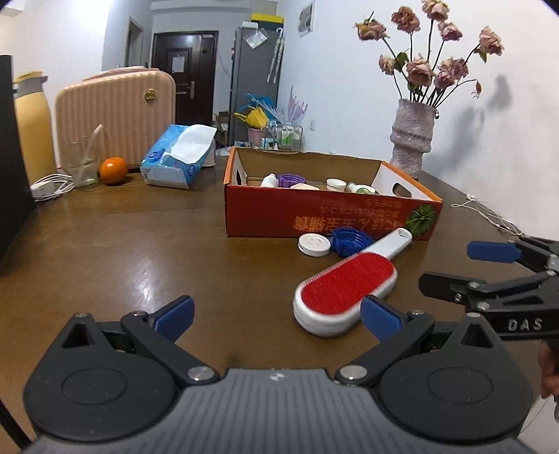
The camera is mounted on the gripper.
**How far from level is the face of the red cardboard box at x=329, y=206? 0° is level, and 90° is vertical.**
88°

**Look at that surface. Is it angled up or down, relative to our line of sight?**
Down

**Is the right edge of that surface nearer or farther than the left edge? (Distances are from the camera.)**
Farther

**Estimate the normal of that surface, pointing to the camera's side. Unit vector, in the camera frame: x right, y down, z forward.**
x=0.12, y=0.52, z=-0.85

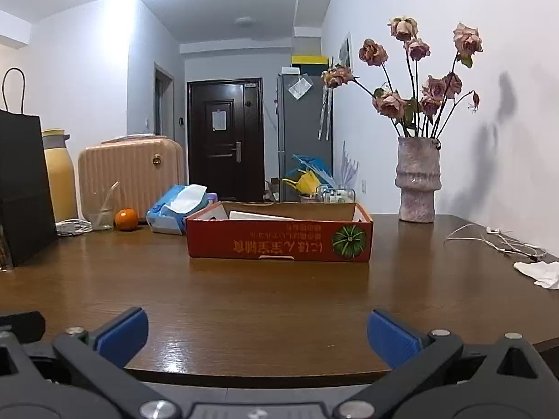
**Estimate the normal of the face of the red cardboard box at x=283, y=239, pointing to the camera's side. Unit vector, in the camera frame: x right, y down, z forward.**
x=-0.11, y=0.19, z=-0.98

